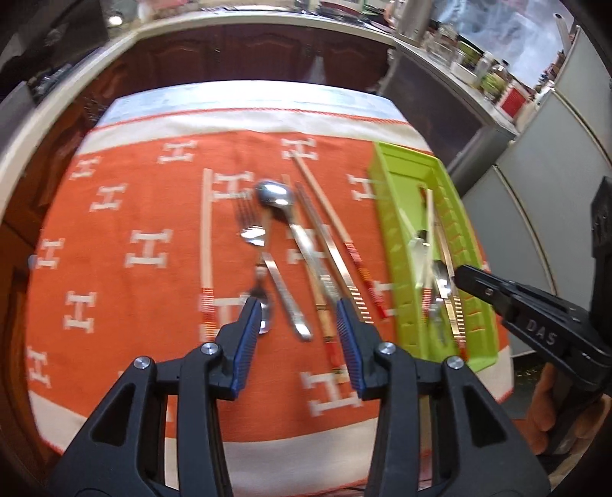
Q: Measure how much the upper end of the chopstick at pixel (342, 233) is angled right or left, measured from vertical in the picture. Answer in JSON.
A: {"direction": "left", "degrees": 29}
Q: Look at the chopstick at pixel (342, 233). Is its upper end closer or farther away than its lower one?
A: Farther away.
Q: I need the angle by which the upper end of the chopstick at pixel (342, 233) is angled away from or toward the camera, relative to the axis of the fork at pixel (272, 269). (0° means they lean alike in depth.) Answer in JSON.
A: {"direction": "away", "degrees": 1}
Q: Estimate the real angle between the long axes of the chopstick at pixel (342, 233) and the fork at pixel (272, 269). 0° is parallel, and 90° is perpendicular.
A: 3°.
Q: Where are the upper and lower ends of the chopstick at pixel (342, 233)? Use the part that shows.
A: (294, 151) and (386, 317)
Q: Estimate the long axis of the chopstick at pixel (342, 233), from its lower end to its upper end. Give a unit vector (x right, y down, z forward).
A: [-0.41, -0.85, 0.32]
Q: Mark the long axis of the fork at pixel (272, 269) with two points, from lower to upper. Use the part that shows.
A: (309, 341) and (237, 196)
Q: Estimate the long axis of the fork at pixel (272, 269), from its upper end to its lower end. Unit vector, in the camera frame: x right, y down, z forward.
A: [0.47, 0.83, -0.31]
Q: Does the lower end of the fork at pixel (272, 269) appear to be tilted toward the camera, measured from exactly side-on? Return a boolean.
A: True
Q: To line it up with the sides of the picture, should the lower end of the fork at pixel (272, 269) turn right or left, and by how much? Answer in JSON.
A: {"turn": "left", "degrees": 26}
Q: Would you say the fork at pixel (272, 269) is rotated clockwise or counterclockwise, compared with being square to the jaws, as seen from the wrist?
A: Counterclockwise.
